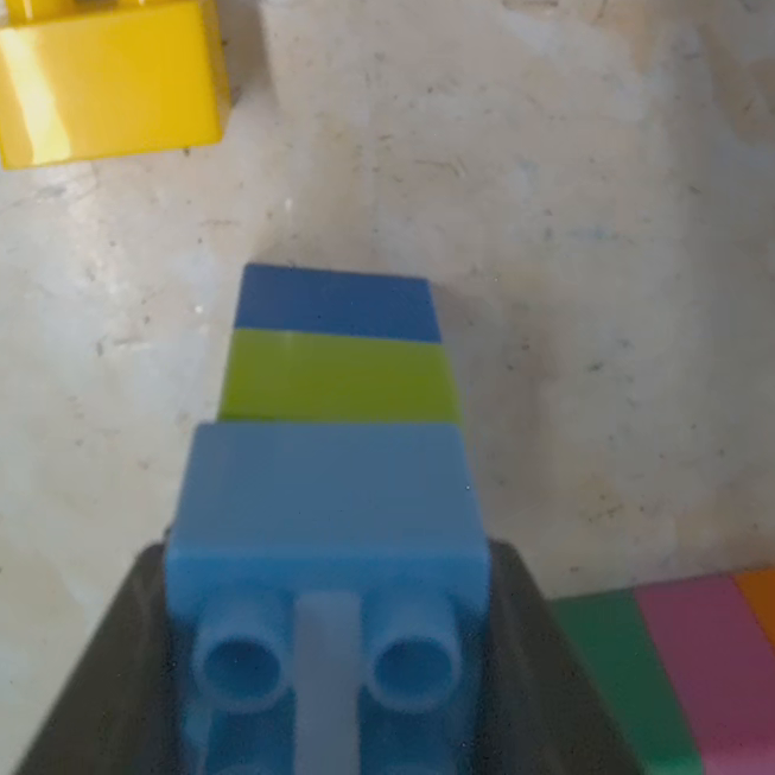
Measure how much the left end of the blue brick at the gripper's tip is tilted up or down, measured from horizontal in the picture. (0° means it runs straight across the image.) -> 5° up.
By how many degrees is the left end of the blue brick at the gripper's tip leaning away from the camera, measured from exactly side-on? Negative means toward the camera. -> -1
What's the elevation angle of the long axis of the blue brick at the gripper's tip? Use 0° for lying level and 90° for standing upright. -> 2°.
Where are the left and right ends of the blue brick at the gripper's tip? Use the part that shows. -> (238, 295) and (442, 313)
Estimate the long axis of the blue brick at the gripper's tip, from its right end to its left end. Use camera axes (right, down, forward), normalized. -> [-0.99, -0.07, -0.09]
